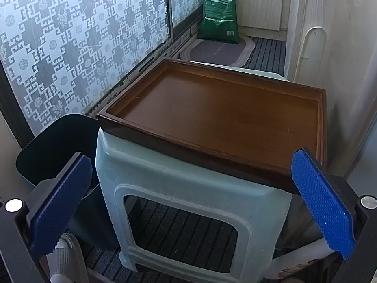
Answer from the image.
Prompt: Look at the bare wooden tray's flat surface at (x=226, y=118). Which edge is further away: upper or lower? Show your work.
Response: Normal (right, down, forward): (-0.03, -0.69, -0.72)
Result: upper

